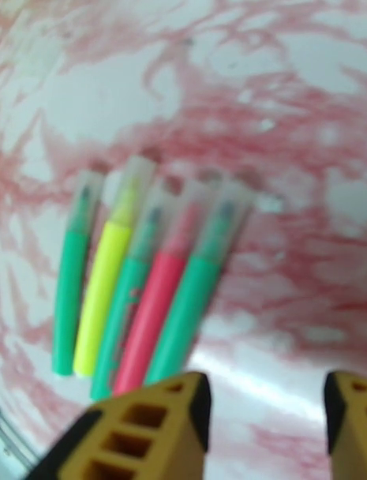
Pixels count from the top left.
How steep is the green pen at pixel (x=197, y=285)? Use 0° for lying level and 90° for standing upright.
4 degrees
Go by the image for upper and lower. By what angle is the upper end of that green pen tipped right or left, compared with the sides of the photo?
22 degrees right
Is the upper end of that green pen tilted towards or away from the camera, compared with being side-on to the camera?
towards the camera
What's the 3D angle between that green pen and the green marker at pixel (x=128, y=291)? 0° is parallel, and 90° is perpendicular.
2 degrees
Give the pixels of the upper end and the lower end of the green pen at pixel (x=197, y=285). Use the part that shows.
(x=241, y=181) and (x=157, y=388)
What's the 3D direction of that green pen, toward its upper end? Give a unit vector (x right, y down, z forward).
x=0.39, y=-0.92, z=-0.11
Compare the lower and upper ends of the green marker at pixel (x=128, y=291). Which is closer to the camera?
the upper end
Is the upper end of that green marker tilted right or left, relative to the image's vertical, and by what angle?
18 degrees right
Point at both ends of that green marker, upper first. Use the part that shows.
(x=169, y=181) and (x=99, y=401)
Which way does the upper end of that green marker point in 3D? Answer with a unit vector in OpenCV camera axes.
x=0.37, y=-0.93, z=-0.09
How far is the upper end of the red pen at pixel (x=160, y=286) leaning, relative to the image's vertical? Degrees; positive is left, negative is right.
-20
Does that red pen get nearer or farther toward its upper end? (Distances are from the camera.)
nearer
